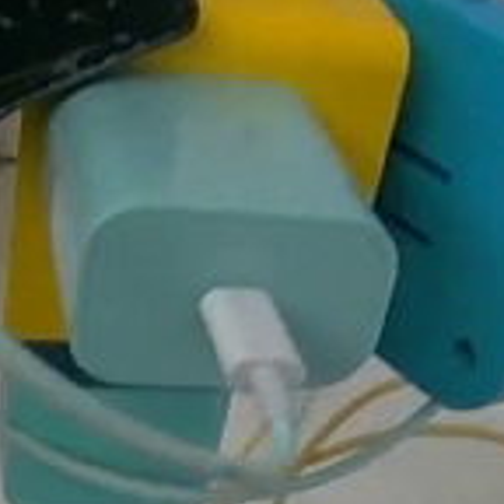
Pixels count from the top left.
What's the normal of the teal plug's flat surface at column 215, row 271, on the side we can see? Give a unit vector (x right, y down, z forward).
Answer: x=0.20, y=0.37, z=-0.91
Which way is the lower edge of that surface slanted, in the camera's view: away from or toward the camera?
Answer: Away
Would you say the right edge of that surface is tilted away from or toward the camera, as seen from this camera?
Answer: Away
